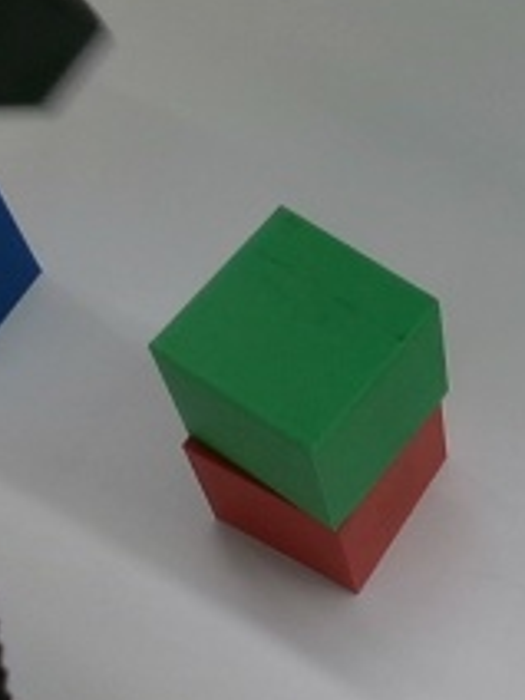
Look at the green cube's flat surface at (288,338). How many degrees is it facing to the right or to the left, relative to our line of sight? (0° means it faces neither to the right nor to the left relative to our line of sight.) to the left by 7°
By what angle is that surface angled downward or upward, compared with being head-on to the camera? upward by 25°
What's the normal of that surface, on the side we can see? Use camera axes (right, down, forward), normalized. x=-0.13, y=-0.41, z=-0.90
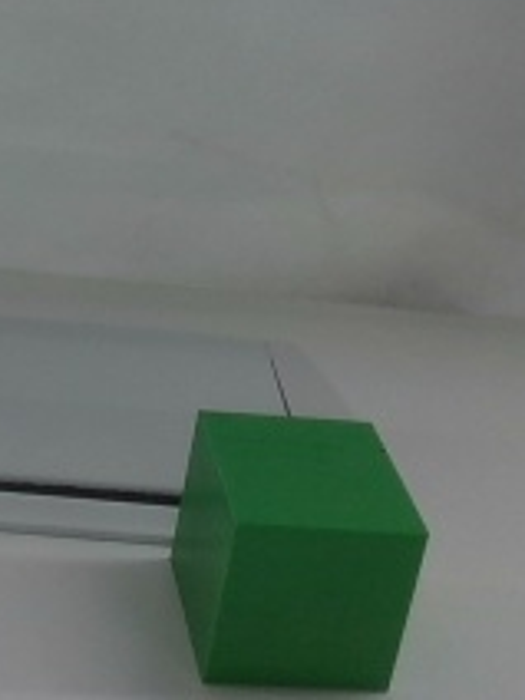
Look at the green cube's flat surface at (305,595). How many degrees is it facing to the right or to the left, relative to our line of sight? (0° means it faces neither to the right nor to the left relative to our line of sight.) to the right by 11°
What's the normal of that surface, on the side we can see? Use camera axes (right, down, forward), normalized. x=0.13, y=0.58, z=-0.80
